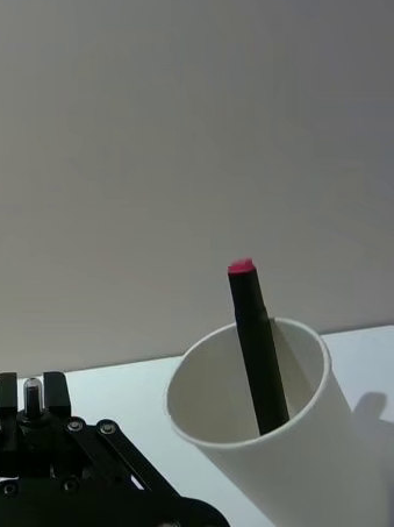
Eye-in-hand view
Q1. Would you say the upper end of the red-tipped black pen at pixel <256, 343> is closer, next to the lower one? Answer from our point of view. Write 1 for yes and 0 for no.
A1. 1

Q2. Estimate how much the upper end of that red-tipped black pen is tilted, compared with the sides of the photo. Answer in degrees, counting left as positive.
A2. 12

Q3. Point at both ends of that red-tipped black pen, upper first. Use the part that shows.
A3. <239, 260> and <275, 434>

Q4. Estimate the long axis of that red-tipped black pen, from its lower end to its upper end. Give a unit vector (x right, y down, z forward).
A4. (-0.19, -0.97, -0.13)

